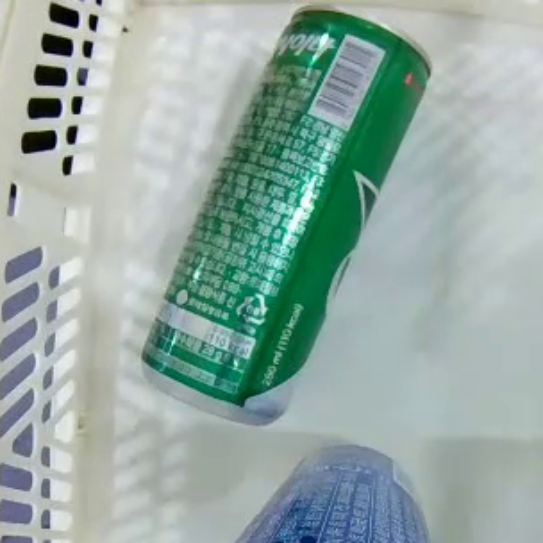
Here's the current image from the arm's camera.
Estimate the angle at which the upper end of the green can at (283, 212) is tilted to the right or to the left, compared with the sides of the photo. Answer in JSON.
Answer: {"direction": "right", "degrees": 24}
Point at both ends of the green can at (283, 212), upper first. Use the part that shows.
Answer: (374, 21) and (201, 407)
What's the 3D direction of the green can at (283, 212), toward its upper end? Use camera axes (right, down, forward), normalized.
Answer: (0.39, -0.92, 0.03)
